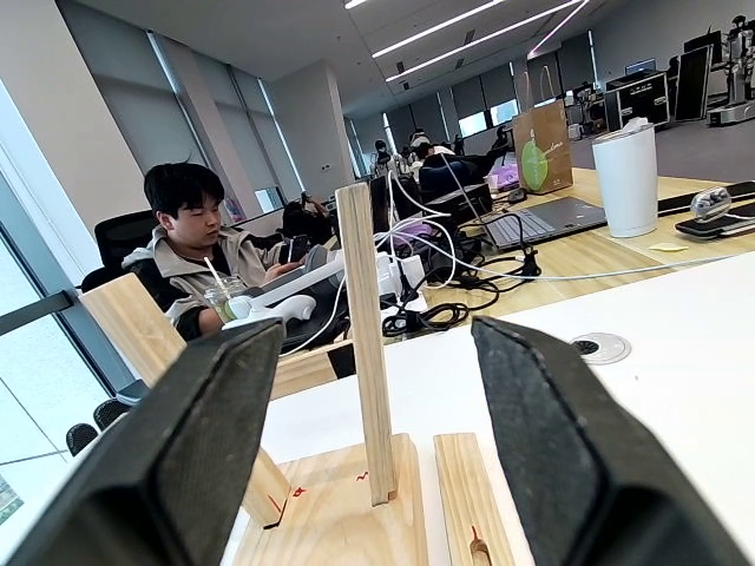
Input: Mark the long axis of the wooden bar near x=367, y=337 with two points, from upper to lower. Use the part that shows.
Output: x=351, y=184 and x=385, y=503
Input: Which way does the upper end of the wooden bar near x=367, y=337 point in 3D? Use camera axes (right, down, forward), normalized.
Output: x=-0.09, y=-0.98, z=-0.18
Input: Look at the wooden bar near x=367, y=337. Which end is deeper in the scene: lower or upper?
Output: The lower end.
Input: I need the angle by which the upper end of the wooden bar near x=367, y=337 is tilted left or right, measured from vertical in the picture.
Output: 6 degrees left.
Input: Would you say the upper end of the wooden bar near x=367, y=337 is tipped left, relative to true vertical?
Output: No.
